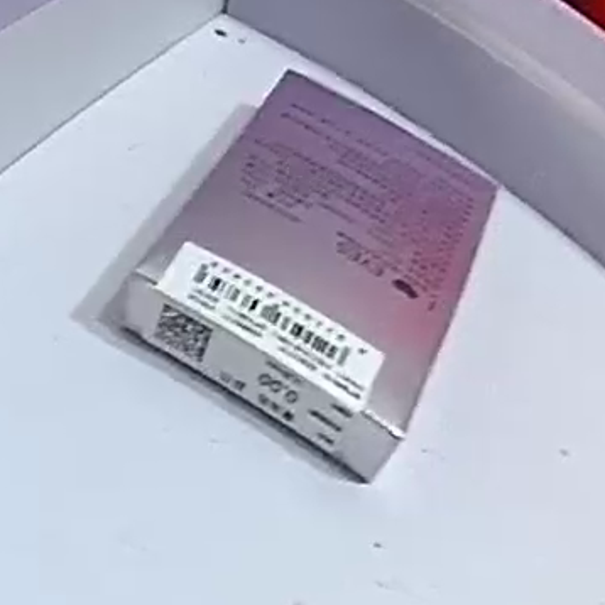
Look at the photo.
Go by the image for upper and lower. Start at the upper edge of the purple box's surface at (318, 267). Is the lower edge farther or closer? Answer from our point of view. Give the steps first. Normal (right, down, forward): x=0.34, y=-0.66, z=-0.67
Result: closer
